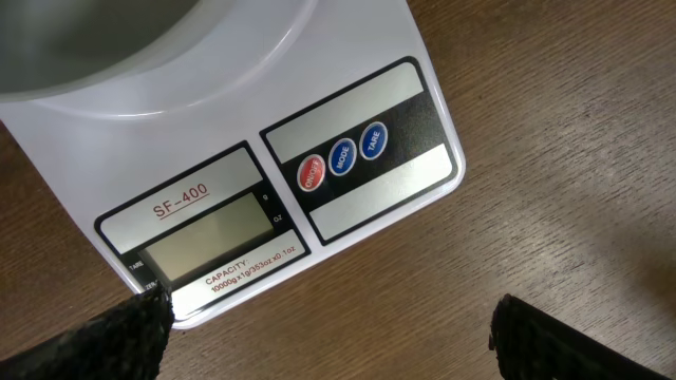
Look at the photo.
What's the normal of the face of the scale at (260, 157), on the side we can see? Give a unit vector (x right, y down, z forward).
x=0.15, y=0.26, z=-0.95
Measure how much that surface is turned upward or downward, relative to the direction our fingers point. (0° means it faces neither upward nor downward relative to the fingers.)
Up by 11°.
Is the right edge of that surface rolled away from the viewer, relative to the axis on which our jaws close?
Yes.
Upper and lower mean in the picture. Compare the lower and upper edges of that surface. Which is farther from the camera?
Lower.
